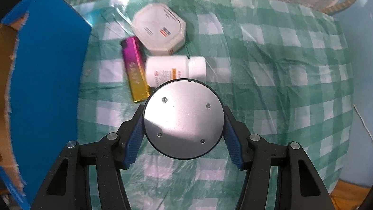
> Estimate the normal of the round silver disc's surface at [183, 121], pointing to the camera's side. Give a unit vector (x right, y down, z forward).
x=0.01, y=0.01, z=-1.00
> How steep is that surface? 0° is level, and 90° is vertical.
2 degrees
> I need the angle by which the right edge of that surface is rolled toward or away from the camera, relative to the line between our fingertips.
toward by 1 degree
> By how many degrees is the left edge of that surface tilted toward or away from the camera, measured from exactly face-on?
0 degrees
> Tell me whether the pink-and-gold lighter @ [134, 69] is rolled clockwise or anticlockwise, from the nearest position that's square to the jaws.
anticlockwise
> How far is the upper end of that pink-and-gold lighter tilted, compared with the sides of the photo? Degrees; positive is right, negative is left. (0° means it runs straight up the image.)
-13
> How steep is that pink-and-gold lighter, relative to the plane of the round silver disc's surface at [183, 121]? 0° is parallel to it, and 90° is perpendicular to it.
1 degree
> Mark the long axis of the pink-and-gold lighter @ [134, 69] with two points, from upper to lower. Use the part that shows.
[128, 37] and [143, 100]
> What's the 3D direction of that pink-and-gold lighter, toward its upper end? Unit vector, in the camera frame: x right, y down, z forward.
x=-0.31, y=-0.95, z=0.01
